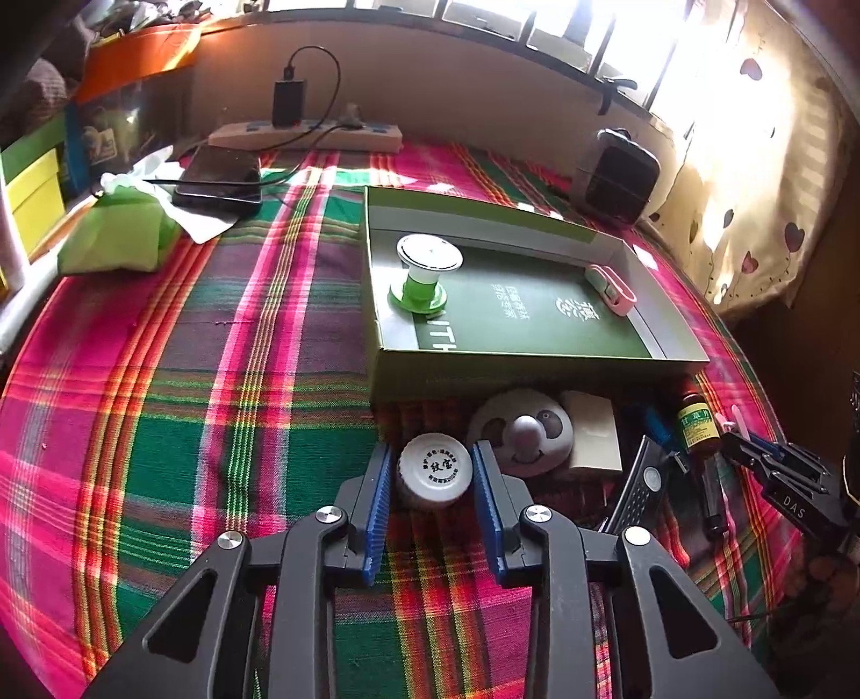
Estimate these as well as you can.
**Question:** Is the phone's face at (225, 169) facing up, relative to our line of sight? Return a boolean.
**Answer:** True

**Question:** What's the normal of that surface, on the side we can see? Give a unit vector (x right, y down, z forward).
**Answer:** x=0.50, y=-0.68, z=-0.54

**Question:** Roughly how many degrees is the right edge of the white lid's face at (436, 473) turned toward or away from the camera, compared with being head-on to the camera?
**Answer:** Away by 5°

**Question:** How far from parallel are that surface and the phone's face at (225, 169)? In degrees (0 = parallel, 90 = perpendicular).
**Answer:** 27°

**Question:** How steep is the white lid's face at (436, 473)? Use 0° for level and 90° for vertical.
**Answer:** 10°

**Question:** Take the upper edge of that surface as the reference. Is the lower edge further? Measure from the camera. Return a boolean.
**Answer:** False

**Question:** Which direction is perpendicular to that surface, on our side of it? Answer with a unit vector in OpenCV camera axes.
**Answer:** x=0.07, y=-0.67, z=-0.74

